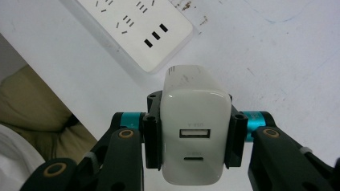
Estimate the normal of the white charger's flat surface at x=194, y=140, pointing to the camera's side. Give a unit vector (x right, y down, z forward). [-0.01, 0.33, -0.94]
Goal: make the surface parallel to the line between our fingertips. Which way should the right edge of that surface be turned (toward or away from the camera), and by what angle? turn it away from the camera by 1 deg
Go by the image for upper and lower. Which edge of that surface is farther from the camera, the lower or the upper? lower
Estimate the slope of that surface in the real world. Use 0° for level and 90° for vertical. 18 deg
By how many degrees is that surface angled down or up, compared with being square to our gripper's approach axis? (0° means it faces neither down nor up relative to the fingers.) down by 1 deg
